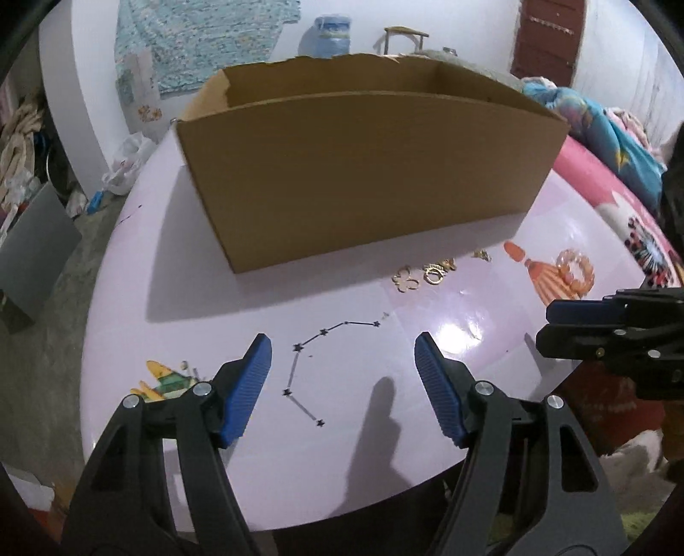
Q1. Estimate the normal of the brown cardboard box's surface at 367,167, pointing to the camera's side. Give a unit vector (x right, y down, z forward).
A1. [0.29, 0.81, -0.51]

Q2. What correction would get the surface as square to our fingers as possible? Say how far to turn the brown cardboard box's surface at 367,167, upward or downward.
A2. turn it 41° up

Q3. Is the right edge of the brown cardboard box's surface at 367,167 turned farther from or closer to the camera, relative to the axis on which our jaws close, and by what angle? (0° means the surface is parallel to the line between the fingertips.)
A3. 17° farther

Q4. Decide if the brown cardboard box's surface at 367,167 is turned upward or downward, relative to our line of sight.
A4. down

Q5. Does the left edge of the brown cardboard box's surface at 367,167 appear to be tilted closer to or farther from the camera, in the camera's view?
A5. closer

